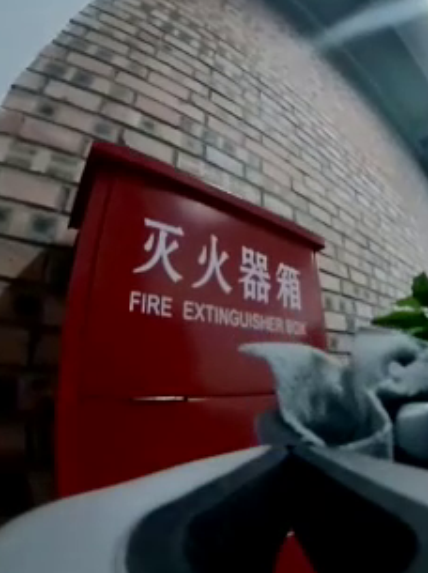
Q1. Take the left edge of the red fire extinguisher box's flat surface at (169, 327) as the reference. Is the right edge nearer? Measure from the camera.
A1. no

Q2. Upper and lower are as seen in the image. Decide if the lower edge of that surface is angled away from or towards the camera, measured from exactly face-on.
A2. towards

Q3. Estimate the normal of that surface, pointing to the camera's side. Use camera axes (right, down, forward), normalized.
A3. (0.52, -0.30, -0.80)

